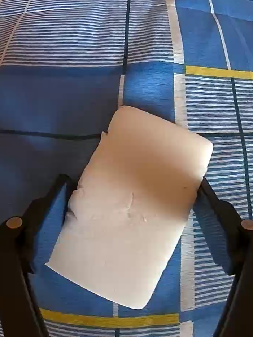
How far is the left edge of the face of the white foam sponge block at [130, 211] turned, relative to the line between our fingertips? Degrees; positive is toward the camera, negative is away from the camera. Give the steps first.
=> Normal (right, down, forward): (-0.04, -0.17, -0.98)
Line between the fingertips: (1.00, 0.00, -0.01)
Result: -1
